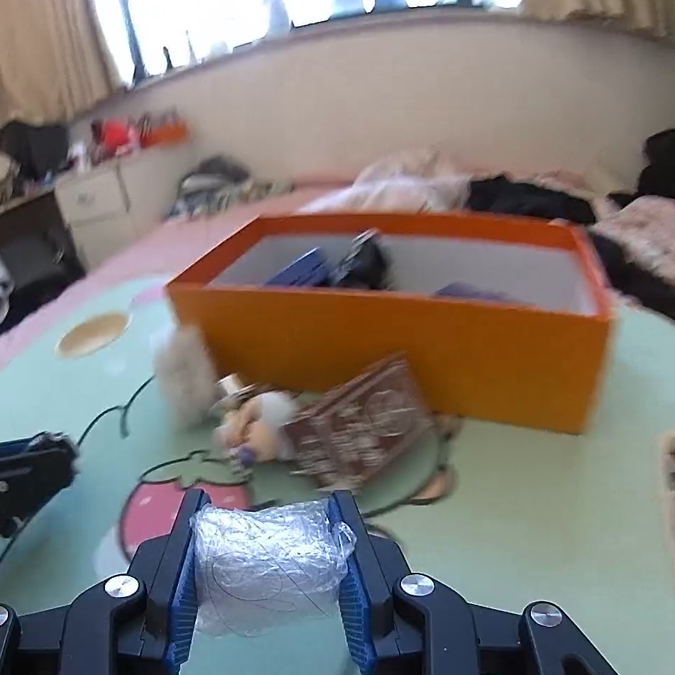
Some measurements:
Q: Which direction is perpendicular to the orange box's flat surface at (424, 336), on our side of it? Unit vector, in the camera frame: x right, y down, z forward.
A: [-0.32, 0.58, -0.75]
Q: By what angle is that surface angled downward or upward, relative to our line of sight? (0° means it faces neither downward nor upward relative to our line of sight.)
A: down by 36°
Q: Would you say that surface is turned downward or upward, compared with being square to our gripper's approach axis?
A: down
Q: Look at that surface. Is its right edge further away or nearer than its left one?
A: nearer
